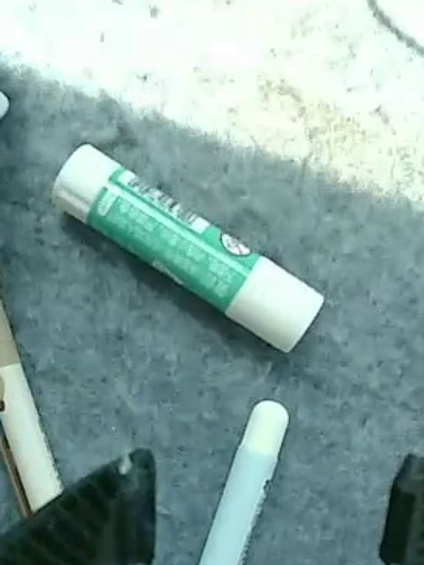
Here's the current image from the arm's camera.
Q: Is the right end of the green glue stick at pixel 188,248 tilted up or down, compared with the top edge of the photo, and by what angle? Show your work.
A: Ends: right 307,328; left 63,165
Result: Down by 34°.
